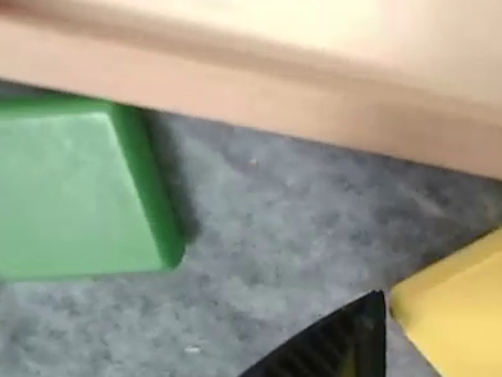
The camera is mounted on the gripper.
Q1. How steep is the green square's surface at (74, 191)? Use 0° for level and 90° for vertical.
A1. 3 degrees

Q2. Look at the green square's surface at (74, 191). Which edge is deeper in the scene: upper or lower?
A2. lower

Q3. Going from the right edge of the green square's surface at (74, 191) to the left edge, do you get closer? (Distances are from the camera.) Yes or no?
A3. no

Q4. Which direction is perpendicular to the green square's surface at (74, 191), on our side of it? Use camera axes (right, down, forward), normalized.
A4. (-0.21, 0.46, -0.86)

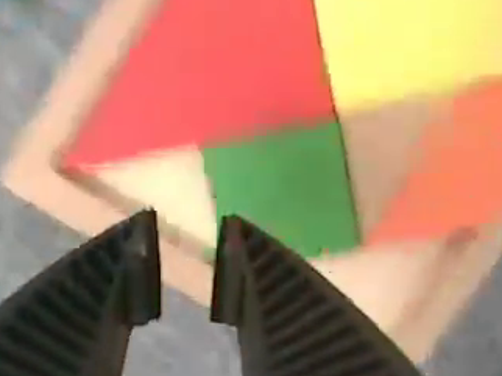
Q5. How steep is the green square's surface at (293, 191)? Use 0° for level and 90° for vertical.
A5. 3 degrees

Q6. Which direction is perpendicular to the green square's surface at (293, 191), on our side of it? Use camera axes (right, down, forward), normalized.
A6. (0.07, 0.30, -0.95)

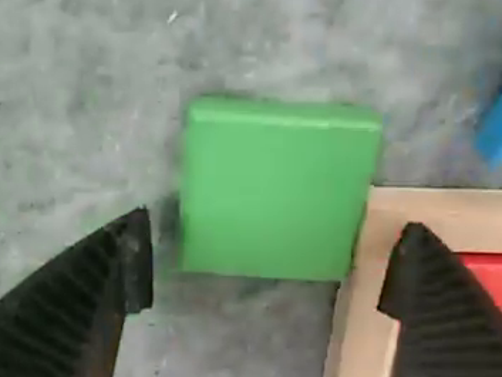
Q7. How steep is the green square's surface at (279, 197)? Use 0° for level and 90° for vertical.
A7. 1 degree

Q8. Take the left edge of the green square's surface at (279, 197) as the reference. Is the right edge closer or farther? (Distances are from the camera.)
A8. farther

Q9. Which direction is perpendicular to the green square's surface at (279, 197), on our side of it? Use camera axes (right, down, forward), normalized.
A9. (0.09, 0.47, -0.88)

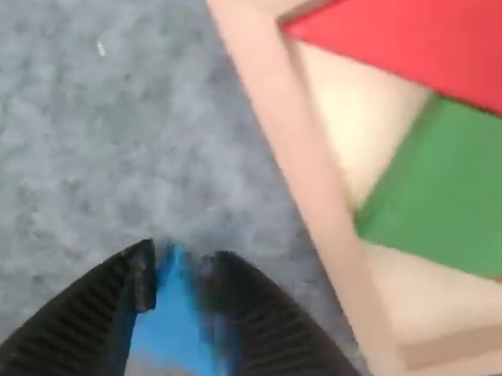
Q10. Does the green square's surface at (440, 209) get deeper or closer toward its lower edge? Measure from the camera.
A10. deeper

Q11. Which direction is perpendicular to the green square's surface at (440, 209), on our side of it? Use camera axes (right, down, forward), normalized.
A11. (0.00, 0.55, -0.84)

